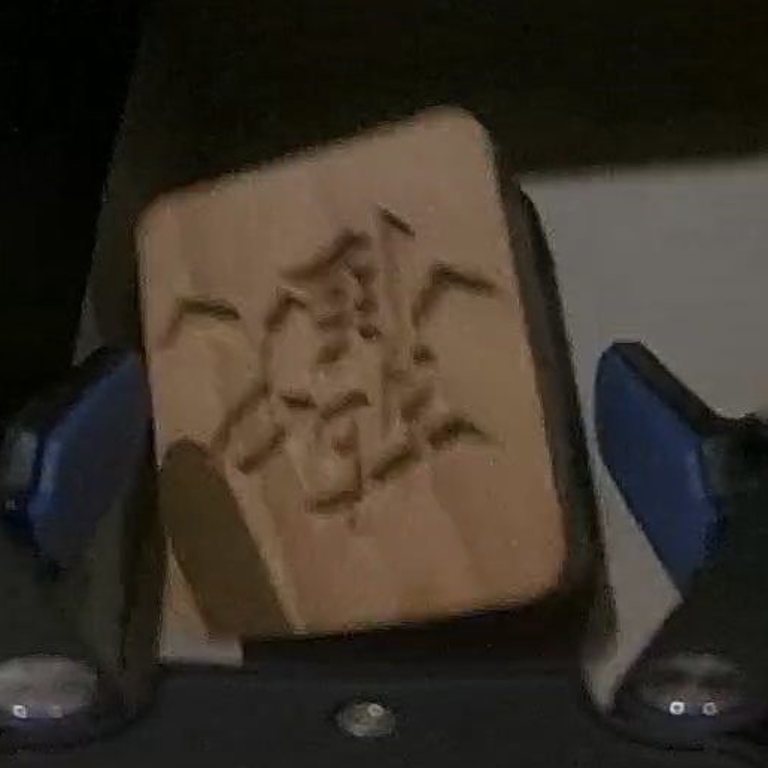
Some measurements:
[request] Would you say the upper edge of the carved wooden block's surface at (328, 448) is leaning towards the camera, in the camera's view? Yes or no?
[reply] No
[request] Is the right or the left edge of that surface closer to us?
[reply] Right
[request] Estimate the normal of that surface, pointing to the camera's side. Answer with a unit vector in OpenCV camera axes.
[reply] x=-0.43, y=-0.29, z=-0.85
